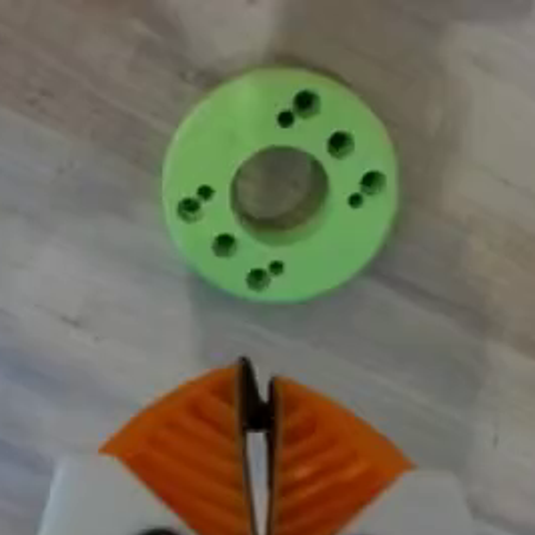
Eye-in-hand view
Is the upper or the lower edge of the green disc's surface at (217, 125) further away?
lower

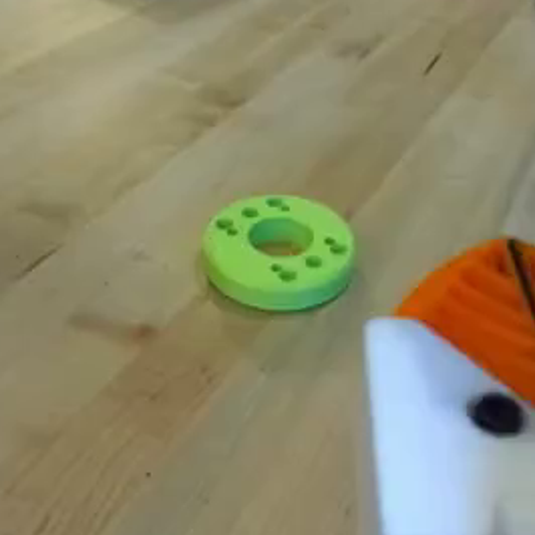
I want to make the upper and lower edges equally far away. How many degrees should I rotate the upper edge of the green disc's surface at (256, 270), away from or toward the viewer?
turn it toward the viewer by 48°

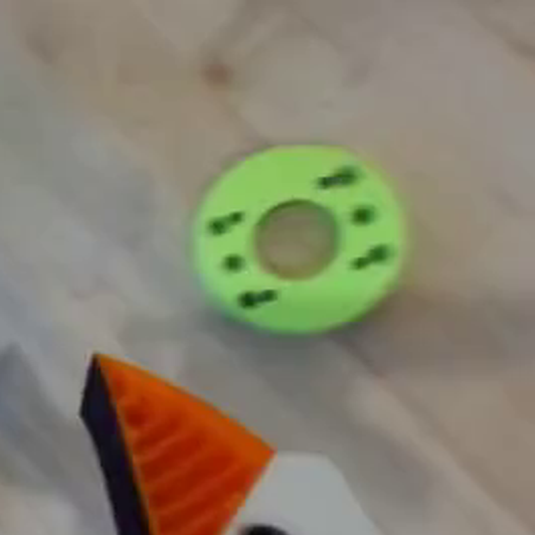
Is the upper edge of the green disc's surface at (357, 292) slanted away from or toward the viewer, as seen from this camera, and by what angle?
0°

